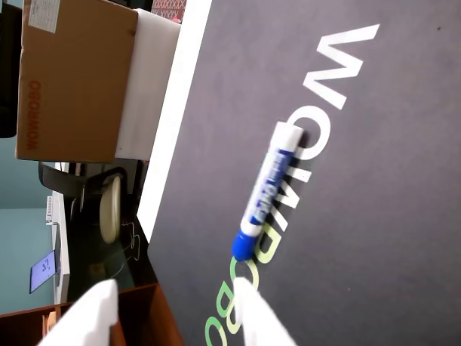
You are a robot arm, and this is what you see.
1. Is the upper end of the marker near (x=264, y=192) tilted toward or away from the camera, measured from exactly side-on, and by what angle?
toward by 21 degrees
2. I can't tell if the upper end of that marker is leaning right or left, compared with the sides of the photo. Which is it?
right
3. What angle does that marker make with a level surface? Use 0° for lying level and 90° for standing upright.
1 degree
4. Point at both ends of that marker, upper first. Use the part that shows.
(x=292, y=124) and (x=237, y=260)
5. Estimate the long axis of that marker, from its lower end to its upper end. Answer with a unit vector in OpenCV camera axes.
x=0.31, y=-0.90, z=-0.31
